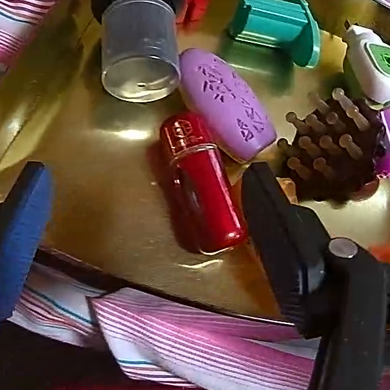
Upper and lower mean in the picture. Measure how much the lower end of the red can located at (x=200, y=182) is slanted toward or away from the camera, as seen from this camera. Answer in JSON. {"direction": "toward", "degrees": 14}
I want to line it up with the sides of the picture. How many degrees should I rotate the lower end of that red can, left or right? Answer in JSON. {"turn": "left", "degrees": 19}
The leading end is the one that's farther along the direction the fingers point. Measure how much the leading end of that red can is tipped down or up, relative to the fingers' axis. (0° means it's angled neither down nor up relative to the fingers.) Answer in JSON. {"direction": "up", "degrees": 41}
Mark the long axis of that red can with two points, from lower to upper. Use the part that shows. (x=224, y=249) and (x=176, y=114)
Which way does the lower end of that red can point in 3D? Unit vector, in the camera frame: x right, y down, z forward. (0.32, 0.93, -0.21)
